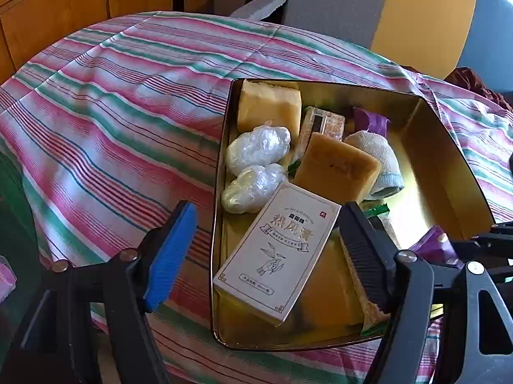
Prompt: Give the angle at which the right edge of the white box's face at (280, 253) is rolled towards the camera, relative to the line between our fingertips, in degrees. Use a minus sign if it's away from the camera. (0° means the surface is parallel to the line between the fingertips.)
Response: -3

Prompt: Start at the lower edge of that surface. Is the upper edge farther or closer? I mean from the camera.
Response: farther

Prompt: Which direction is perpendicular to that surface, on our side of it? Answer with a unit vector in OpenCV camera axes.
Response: [0.04, -0.54, -0.84]

